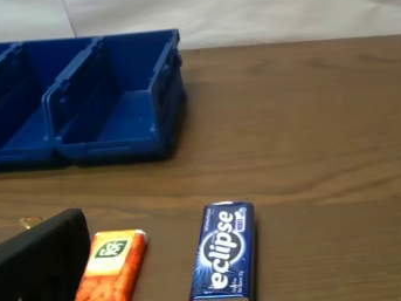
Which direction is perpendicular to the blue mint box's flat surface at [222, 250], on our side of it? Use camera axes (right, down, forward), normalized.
x=-0.14, y=-0.77, z=-0.62
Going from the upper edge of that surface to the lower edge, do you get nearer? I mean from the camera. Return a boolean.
true
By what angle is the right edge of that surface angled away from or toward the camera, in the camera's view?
toward by 9°
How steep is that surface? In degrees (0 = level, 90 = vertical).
1°
